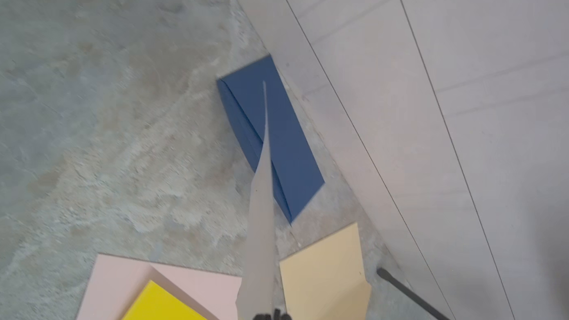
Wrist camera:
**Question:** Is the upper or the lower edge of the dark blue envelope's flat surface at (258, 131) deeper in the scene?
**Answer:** Upper.

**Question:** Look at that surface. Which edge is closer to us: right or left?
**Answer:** Left.

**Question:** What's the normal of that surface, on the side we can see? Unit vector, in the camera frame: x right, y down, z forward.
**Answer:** (0.70, -0.13, -0.70)

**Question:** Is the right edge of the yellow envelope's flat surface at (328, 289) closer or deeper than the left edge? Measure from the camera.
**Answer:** Deeper.

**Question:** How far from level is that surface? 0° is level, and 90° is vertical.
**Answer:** 0°.

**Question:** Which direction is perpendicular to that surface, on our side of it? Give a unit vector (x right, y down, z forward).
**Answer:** (0.70, -0.13, -0.70)

